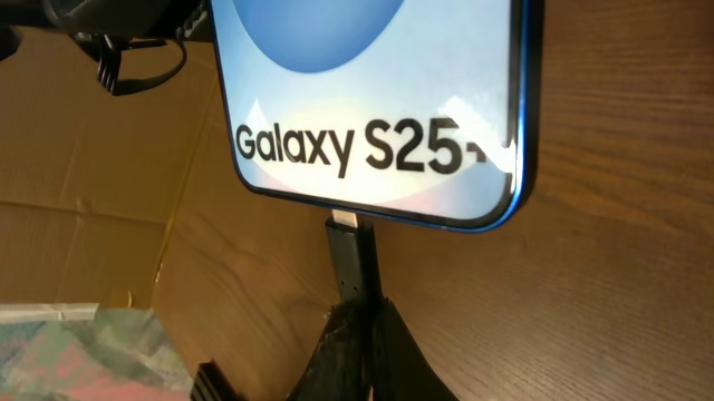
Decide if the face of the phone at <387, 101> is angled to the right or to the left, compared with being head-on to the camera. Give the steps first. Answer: Normal (right, down, forward): [-0.53, 0.28, -0.80]
Result: left
